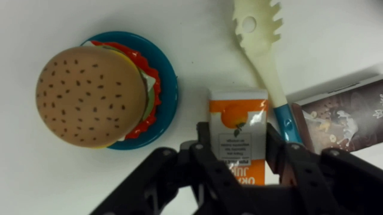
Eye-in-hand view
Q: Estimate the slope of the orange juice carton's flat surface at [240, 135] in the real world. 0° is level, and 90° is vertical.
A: 3 degrees
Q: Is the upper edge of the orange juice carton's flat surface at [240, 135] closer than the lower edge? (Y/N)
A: Y
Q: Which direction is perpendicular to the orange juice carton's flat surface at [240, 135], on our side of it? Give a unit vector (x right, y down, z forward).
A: [-0.08, 0.10, -0.99]
